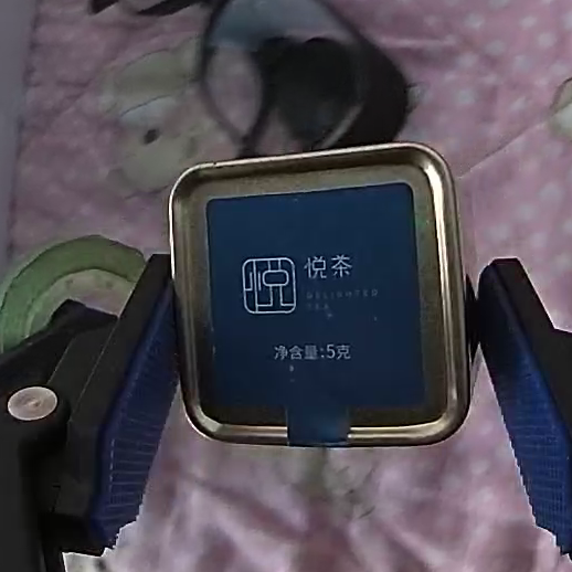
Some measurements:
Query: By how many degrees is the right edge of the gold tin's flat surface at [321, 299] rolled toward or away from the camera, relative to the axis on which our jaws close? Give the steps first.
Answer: Normal (right, down, forward): (-0.34, 0.07, -0.94)
Line between the fingertips: (1.00, 0.01, -0.06)
Result: 17 degrees toward the camera
